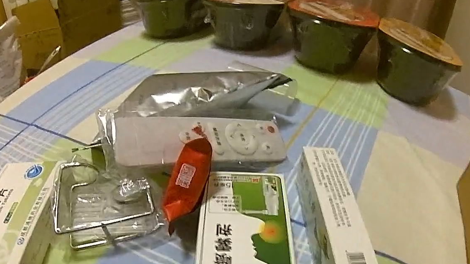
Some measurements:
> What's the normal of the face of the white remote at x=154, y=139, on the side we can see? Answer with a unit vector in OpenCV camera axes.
(0.42, -0.56, -0.71)
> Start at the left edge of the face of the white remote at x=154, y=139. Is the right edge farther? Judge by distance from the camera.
yes
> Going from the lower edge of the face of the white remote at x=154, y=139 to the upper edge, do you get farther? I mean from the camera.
yes
